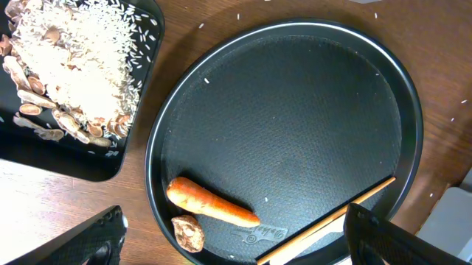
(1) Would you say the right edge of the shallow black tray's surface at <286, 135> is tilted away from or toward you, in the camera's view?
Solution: away from me
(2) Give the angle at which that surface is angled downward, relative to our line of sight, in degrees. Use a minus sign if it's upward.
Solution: 20
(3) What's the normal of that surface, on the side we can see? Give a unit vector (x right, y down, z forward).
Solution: (0.16, 0.31, -0.94)
